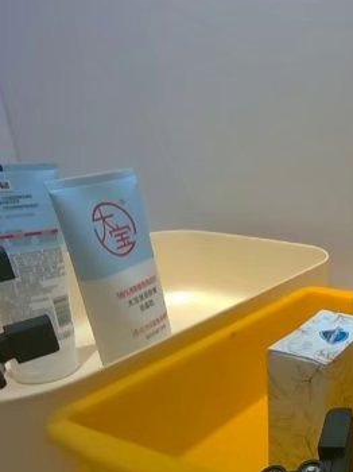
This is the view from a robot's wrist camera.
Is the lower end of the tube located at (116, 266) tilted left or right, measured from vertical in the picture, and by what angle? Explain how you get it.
Ends: lower (136, 357); upper (94, 170)
Result: right by 13 deg
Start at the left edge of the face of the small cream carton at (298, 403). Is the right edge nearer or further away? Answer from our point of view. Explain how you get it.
Normal (right, down, forward): (-0.66, 0.25, -0.71)
Result: nearer
